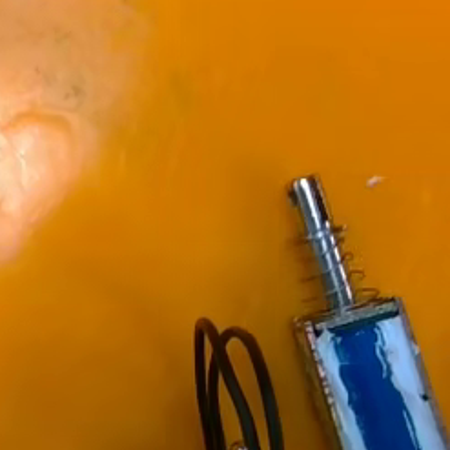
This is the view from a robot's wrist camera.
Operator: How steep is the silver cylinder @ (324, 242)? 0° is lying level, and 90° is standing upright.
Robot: 4°
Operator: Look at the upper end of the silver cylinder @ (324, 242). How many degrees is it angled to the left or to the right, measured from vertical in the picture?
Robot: 18° to the left
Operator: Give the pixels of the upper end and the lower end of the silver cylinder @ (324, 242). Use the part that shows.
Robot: (303, 177) and (345, 309)
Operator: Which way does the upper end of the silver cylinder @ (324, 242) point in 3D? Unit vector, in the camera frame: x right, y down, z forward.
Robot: x=-0.29, y=-0.95, z=0.05
